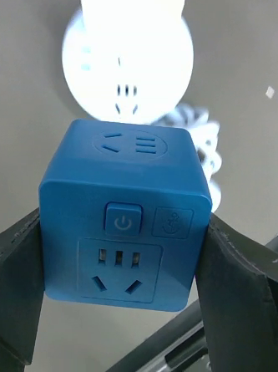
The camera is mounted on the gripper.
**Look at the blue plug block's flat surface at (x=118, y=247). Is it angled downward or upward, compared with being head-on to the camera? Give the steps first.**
Normal (right, down, forward): x=-0.01, y=0.48, z=-0.88
Result: down

